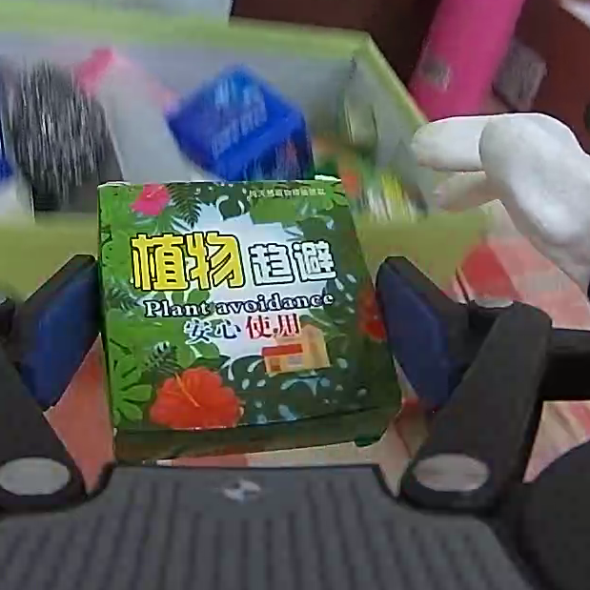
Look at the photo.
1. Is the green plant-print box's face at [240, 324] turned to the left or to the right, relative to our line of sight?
to the right
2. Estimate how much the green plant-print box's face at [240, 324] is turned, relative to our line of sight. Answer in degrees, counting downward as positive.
-24
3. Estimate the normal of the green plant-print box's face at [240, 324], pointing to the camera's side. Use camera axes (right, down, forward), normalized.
[0.21, -0.44, -0.87]
